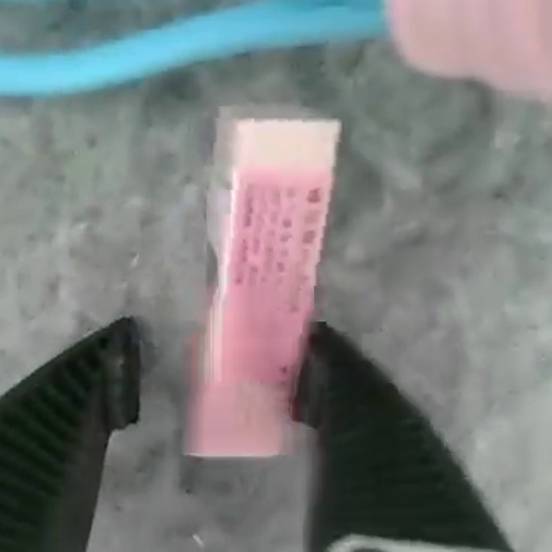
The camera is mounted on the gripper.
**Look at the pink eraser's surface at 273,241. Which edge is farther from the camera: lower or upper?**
lower

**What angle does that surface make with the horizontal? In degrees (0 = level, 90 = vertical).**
10 deg

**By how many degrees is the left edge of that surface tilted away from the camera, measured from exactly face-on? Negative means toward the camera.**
-14

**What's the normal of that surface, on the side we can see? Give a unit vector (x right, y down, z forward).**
[0.21, 0.51, -0.84]

